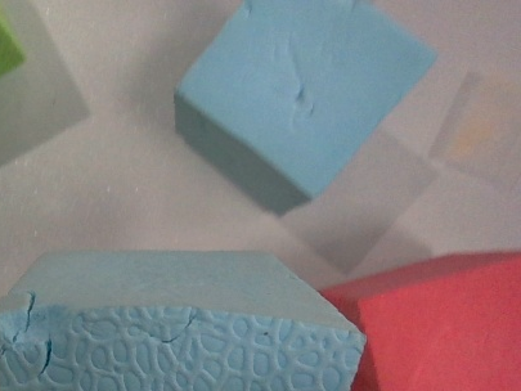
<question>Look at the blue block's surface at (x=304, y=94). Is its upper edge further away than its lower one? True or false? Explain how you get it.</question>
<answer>Normal (right, down, forward): [0.13, -0.13, -0.98]
Result: true</answer>
